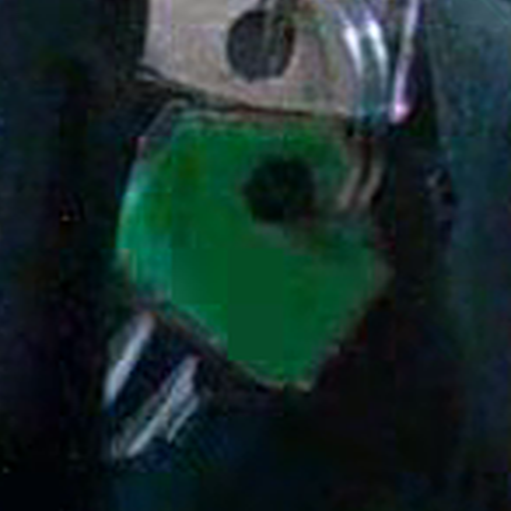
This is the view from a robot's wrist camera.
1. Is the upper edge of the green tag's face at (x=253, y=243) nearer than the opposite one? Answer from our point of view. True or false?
true
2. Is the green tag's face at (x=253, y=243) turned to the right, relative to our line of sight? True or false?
true
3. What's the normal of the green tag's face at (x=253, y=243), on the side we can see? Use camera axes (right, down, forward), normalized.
x=0.34, y=0.25, z=-0.91
